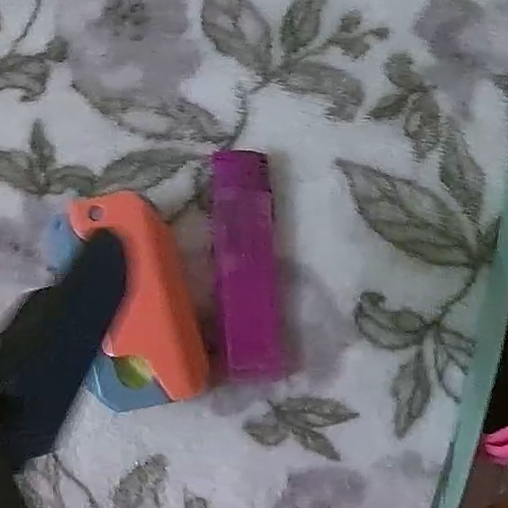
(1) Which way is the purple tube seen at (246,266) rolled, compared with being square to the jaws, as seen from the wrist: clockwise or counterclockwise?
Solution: CCW
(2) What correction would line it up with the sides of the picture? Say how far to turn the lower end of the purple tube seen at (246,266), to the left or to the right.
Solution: turn it left by 4 degrees
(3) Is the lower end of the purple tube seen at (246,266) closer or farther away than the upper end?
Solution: closer
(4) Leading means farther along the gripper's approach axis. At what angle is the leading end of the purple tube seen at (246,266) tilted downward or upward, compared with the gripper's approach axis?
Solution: up by 47 degrees
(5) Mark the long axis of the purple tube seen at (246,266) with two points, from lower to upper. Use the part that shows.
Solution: (256,382) and (239,150)
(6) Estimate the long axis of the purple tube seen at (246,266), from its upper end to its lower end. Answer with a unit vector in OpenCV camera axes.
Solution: (0.06, 0.98, -0.19)
